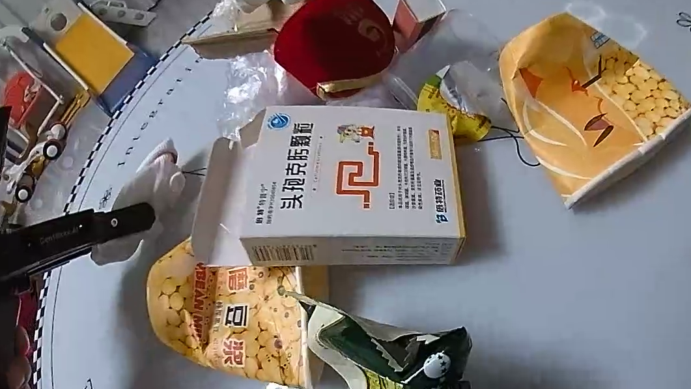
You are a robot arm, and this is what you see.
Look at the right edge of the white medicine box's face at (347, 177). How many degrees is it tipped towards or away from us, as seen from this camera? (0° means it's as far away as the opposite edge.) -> 0 degrees
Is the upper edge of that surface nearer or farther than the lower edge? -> farther
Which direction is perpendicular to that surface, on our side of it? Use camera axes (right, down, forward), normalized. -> [0.00, -0.54, -0.84]
